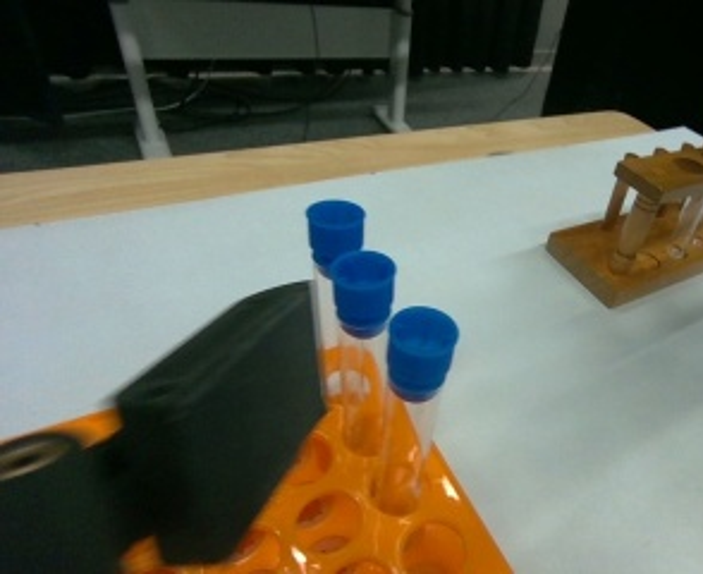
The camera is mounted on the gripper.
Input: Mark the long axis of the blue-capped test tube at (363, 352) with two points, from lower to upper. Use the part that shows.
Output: (361, 456) and (365, 252)
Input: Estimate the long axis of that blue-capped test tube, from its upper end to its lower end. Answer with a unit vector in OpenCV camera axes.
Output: [0.00, 0.75, 0.66]
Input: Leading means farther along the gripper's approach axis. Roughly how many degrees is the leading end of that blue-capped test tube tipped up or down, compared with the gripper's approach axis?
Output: 67 deg down.
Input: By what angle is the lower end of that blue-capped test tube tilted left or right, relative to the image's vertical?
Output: 1 deg left.
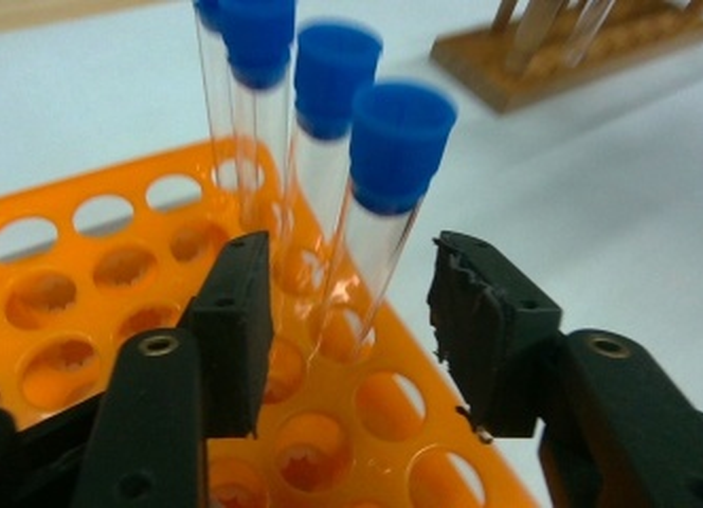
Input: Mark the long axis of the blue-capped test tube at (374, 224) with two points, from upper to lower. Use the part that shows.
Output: (412, 82) and (337, 359)
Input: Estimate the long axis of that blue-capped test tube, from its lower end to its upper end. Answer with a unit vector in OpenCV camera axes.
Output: [0.14, -0.61, -0.78]
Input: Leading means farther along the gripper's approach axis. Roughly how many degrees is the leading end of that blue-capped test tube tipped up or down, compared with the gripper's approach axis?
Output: 55 deg down.
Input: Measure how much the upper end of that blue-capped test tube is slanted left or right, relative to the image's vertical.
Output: 15 deg right.
